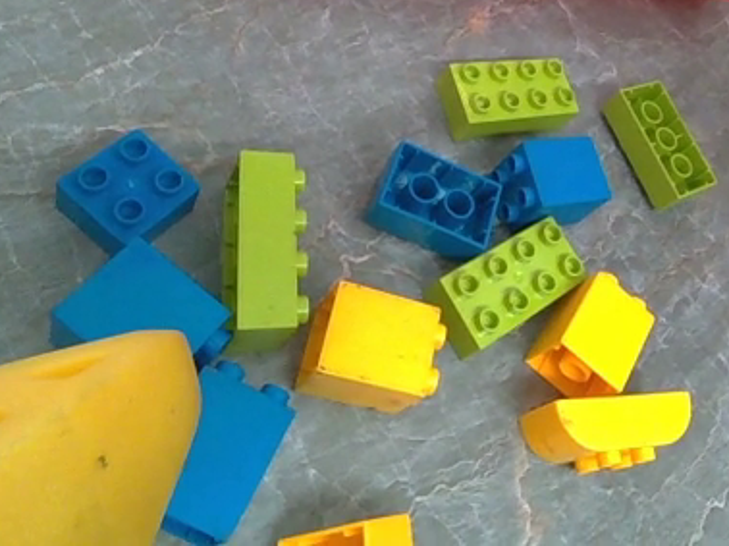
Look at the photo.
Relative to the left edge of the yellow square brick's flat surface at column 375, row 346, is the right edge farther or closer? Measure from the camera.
farther
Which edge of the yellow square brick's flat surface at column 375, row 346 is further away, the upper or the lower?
upper
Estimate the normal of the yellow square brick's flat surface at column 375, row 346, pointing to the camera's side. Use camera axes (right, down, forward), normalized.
[0.29, -0.30, -0.91]
